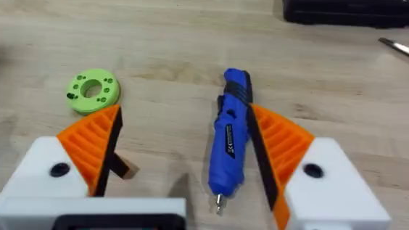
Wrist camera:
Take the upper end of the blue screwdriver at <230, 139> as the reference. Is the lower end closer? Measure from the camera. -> Yep.
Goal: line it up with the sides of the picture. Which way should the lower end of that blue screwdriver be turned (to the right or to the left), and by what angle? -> Turn it 8° right.
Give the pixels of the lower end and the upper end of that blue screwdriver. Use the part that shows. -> <219, 214> and <239, 69>
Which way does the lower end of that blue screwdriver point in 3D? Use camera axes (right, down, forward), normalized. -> x=-0.18, y=0.88, z=-0.44
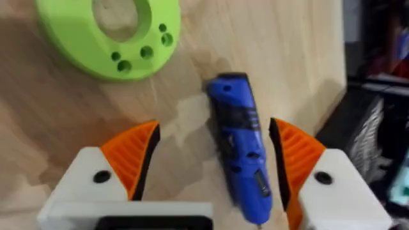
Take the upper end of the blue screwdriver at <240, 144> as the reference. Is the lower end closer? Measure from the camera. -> Nope.
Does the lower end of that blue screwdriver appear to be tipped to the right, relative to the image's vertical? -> Yep.
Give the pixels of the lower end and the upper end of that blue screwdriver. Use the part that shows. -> <256, 225> and <226, 72>
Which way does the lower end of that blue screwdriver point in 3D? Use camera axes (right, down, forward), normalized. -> x=0.23, y=0.89, z=0.39
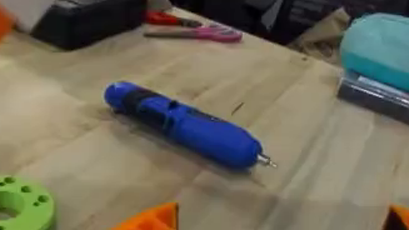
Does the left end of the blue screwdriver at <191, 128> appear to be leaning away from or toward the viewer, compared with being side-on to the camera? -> Away.
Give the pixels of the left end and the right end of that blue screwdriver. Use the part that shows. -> <106, 88> and <275, 167>
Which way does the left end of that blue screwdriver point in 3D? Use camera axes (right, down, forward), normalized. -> x=-0.85, y=-0.38, z=0.36
